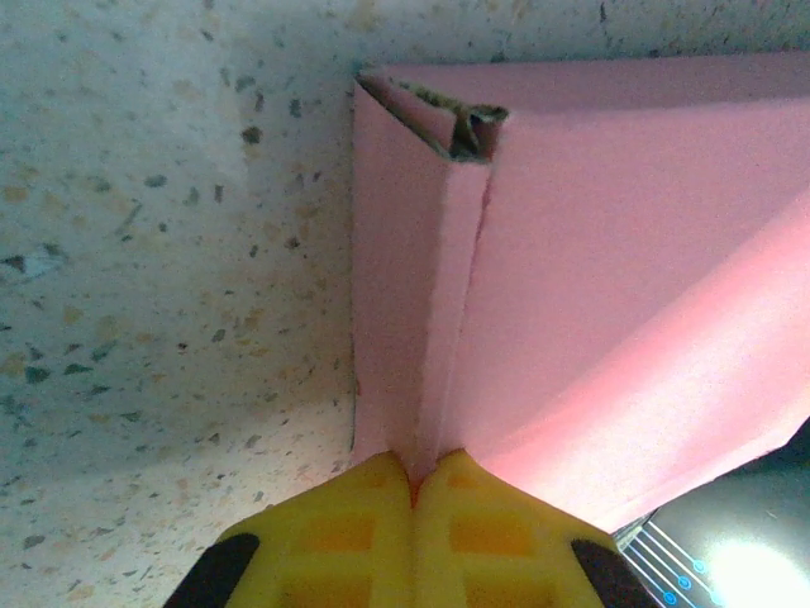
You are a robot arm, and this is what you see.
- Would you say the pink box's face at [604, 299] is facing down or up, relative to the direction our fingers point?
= Down
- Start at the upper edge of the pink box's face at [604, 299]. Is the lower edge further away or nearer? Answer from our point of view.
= Further away
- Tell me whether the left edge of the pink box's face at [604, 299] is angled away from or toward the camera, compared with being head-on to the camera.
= Toward the camera
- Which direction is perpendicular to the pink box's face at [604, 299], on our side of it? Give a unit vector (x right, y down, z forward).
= [0.43, 0.61, -0.66]
